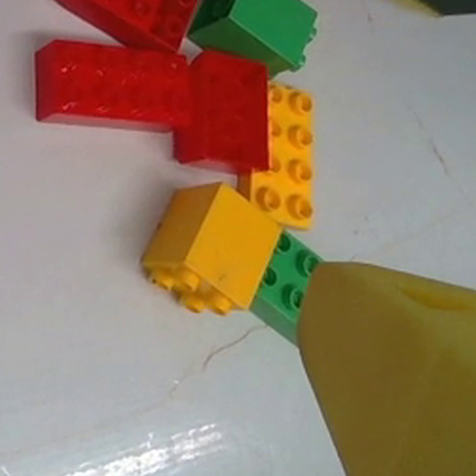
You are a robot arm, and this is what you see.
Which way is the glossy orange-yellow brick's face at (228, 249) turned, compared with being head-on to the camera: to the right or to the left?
Right
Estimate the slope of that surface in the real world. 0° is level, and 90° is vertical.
1°
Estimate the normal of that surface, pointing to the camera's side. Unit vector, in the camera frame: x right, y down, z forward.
x=0.59, y=-0.06, z=-0.80
